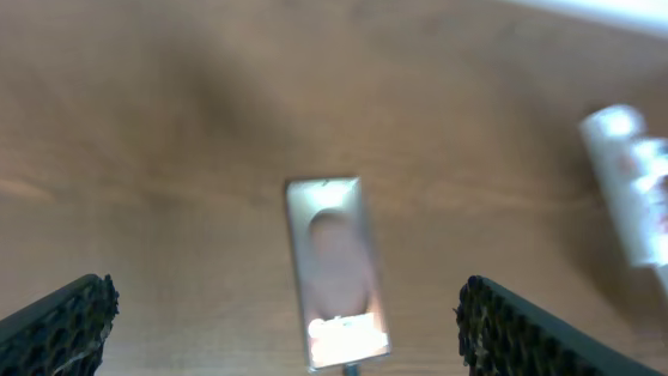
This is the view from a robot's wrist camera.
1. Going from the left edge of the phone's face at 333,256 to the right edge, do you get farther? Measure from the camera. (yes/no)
Yes
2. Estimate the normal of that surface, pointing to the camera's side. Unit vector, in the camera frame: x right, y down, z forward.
(0.40, -0.26, -0.88)
